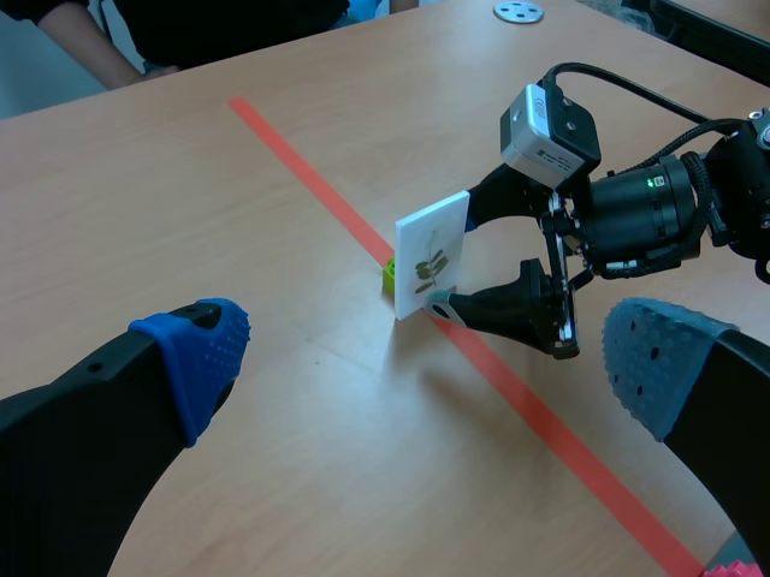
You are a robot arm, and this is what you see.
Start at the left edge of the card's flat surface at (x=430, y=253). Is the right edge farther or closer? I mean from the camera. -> farther
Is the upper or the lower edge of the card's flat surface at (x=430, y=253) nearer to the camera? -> the upper edge
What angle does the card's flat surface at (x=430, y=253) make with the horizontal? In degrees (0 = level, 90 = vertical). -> 83 deg
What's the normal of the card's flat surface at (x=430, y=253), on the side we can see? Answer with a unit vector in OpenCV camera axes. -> x=0.59, y=0.56, z=-0.58
